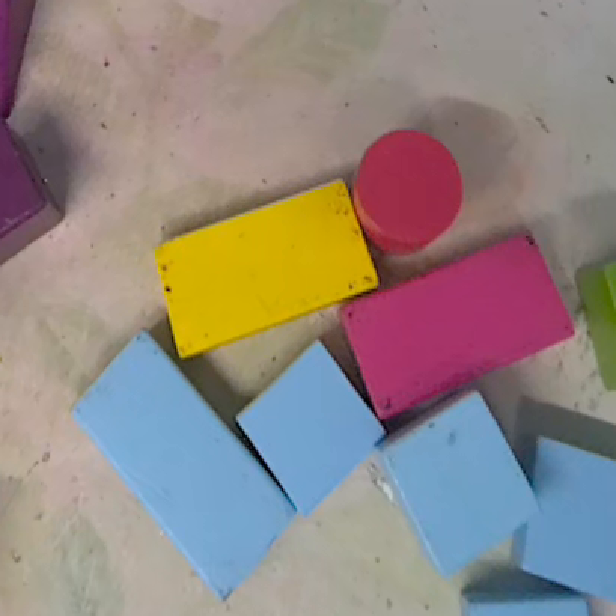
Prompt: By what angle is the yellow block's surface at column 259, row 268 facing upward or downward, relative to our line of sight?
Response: upward by 7°

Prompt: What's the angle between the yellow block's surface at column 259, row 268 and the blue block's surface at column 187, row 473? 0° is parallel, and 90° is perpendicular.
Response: 3°

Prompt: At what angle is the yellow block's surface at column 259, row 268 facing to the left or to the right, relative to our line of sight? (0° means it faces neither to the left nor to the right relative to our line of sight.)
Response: 0°

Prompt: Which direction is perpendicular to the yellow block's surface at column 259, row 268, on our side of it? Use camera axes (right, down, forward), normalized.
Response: [0.05, -0.09, -0.99]

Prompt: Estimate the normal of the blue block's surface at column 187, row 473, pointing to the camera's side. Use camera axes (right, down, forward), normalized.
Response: [0.02, -0.05, -1.00]

